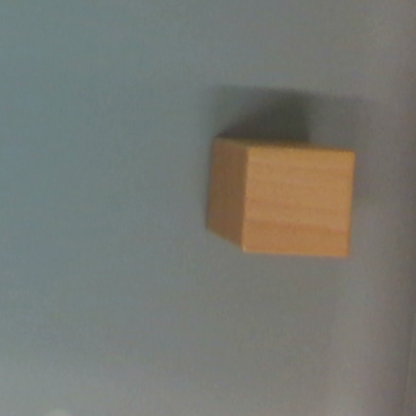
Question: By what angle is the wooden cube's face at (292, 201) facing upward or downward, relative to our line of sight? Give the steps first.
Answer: Normal (right, down, forward): x=0.31, y=0.17, z=-0.94
Result: 10 deg down

